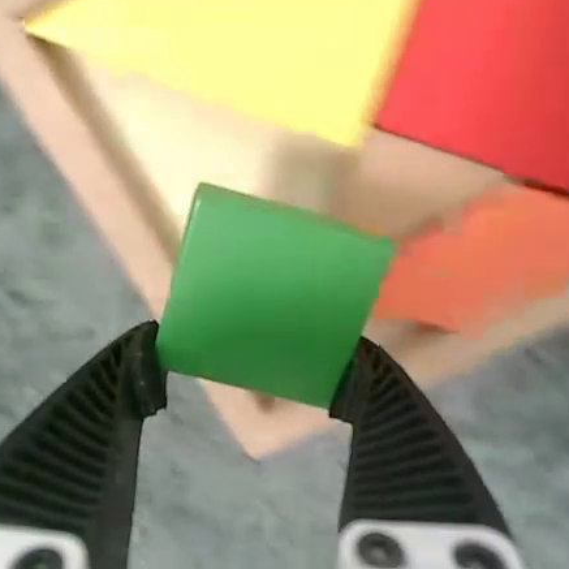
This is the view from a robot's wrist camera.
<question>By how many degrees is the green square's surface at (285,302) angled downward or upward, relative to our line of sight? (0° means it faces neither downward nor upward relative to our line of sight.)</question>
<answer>down by 24 degrees</answer>
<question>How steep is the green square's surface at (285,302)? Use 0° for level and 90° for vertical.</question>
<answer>1 degree</answer>
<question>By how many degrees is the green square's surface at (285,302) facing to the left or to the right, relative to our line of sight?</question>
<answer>right by 4 degrees</answer>
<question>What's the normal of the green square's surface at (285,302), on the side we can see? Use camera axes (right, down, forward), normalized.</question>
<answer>x=0.05, y=0.39, z=-0.92</answer>
